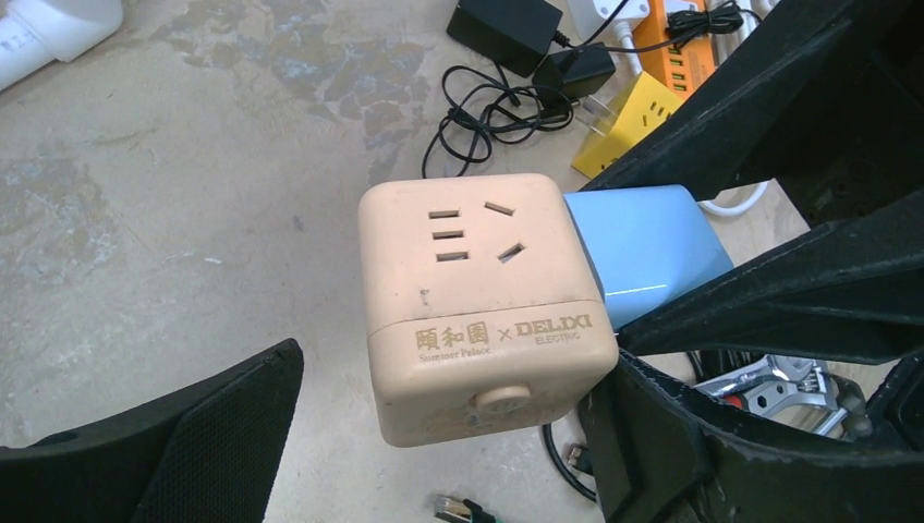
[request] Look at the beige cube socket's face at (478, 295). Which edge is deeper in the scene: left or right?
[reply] right
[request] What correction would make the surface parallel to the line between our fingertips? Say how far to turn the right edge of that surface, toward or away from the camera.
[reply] turn it 8 degrees toward the camera
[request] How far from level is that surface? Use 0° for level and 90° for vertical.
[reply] 21 degrees
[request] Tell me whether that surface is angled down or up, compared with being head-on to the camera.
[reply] up
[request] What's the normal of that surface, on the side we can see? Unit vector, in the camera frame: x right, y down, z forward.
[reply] x=0.14, y=-0.53, z=-0.83
